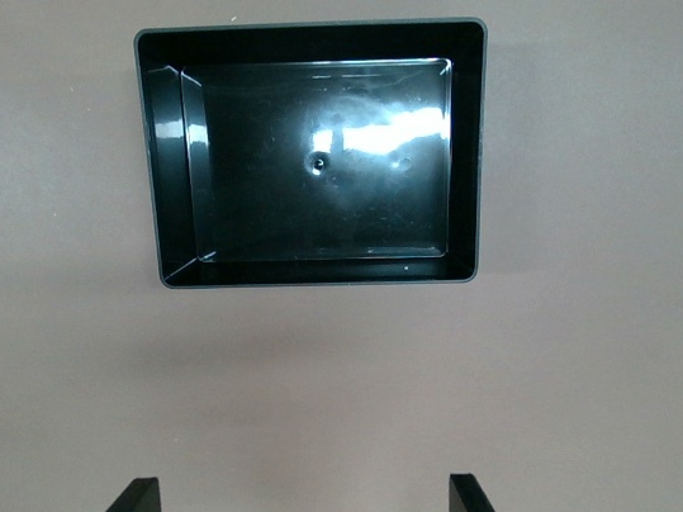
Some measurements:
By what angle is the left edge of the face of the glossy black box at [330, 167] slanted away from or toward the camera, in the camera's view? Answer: Away by 3°.
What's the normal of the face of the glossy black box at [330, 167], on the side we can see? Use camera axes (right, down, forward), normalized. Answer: x=-0.02, y=0.15, z=-0.99
